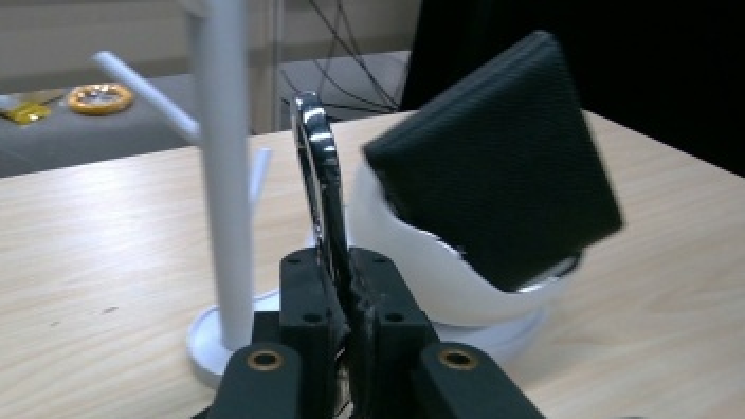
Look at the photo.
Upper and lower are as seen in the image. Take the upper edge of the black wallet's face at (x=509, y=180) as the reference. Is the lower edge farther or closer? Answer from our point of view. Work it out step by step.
Normal (right, down, forward): (0.21, 0.29, -0.93)
Result: Farther.
